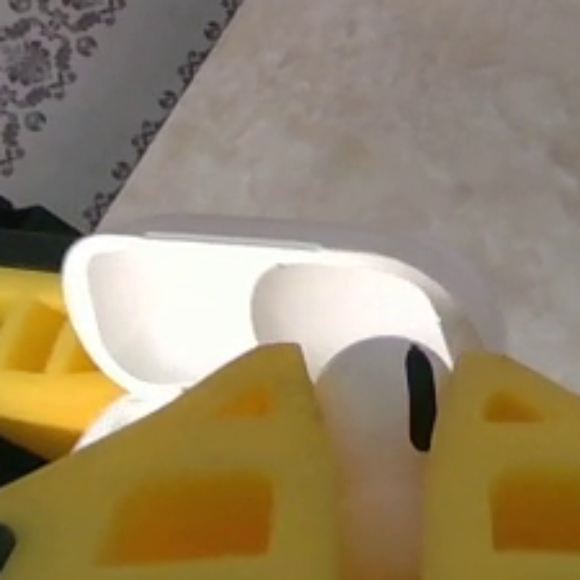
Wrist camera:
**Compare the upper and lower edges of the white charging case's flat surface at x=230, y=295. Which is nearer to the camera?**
Upper

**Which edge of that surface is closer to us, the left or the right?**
Right

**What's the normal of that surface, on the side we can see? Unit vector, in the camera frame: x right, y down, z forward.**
(-0.59, 0.47, -0.66)

